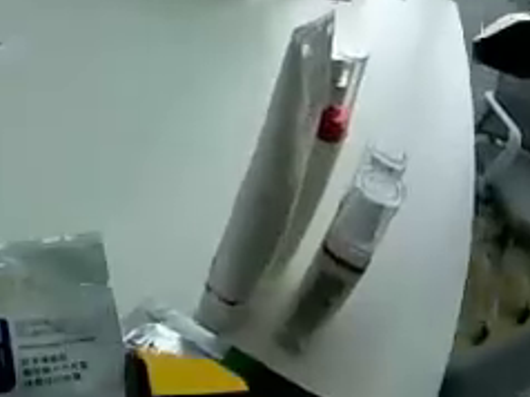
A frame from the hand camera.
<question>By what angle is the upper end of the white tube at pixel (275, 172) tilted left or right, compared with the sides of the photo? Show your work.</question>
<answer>Ends: upper (320, 8); lower (208, 329)
Result: Right by 19 degrees</answer>
